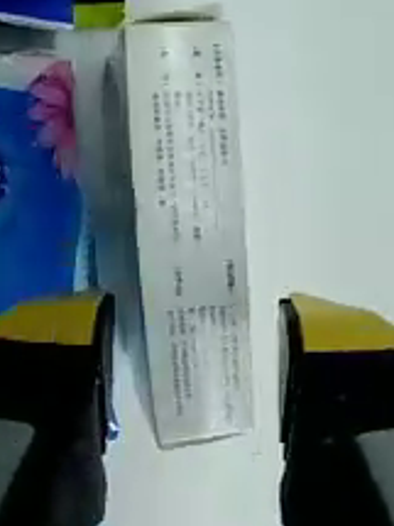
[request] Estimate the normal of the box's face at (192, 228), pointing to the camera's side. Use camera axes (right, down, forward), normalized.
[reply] x=0.23, y=0.28, z=-0.93
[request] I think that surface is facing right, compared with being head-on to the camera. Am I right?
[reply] yes
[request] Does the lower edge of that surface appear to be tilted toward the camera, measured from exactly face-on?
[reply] no
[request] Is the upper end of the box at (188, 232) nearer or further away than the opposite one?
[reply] nearer
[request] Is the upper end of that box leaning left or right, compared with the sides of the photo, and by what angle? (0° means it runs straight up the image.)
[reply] 5° left
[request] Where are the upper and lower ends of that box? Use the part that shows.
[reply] (171, 18) and (207, 443)
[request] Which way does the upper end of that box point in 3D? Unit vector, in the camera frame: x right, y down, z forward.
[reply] x=-0.08, y=-0.95, z=-0.31
